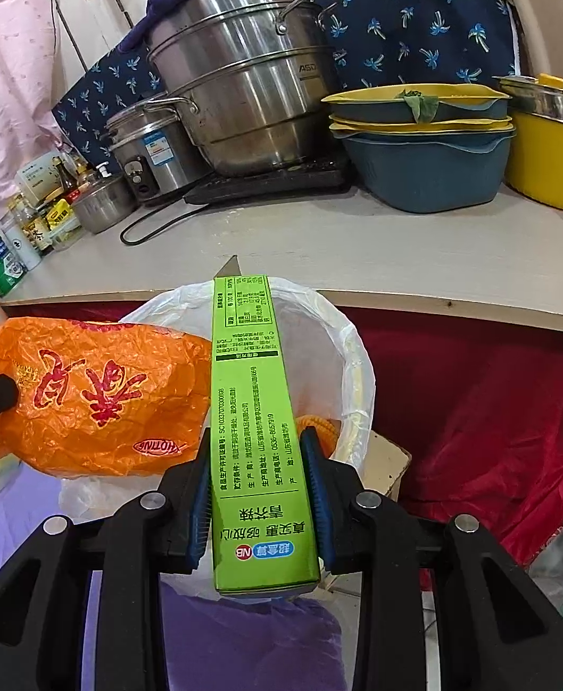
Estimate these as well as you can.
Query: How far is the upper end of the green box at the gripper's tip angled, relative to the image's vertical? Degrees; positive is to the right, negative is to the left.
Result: -6
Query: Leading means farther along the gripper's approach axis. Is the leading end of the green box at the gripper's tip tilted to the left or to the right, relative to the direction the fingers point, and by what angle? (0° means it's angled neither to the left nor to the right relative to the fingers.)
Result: 7° left
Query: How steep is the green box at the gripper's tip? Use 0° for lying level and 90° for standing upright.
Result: 1°
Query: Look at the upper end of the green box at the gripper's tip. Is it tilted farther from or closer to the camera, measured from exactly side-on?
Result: farther
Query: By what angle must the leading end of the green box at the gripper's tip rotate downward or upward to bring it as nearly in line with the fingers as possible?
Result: turn it 30° down
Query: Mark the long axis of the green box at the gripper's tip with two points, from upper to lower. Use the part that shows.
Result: (238, 276) and (273, 595)
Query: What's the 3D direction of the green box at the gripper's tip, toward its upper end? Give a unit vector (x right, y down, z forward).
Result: [-0.14, -0.68, 0.72]
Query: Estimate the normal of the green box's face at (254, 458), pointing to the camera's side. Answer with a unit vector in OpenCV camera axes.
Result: [0.00, -0.72, -0.69]
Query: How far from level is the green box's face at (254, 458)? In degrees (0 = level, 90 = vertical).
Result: 16°
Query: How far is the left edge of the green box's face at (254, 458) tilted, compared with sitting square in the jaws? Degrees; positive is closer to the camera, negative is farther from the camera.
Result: -3
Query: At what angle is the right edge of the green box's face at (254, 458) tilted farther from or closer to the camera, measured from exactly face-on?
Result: 4° closer
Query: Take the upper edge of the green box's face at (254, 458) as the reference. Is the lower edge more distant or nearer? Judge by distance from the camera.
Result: nearer
